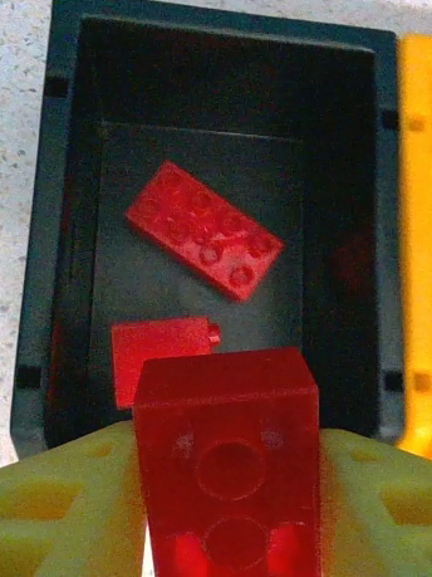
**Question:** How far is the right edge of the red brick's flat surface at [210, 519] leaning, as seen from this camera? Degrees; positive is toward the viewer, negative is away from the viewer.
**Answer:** -2

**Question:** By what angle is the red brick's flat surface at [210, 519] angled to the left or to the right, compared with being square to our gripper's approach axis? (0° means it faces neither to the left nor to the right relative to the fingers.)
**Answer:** 4 deg to the right

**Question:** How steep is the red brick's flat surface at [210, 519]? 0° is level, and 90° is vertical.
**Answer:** 21 deg

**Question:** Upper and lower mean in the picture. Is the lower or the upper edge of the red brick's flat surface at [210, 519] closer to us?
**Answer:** the upper edge

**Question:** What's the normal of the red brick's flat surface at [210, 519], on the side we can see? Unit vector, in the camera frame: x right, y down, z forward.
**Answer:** (0.04, 0.24, -0.97)

